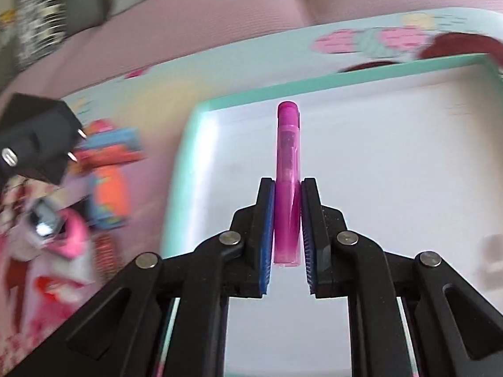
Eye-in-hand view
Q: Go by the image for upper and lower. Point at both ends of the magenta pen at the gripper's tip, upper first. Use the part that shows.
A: (288, 101) and (286, 266)
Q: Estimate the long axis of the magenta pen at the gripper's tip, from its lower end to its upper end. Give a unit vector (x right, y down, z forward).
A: x=0.08, y=-0.93, z=0.35
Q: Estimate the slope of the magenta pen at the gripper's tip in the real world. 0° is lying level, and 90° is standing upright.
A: 6 degrees
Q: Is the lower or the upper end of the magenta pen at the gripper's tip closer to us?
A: Lower
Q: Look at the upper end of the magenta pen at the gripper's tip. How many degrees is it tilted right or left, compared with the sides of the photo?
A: Right by 1 degree
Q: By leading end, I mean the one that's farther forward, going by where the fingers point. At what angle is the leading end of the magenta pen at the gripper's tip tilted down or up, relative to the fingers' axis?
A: Up by 39 degrees
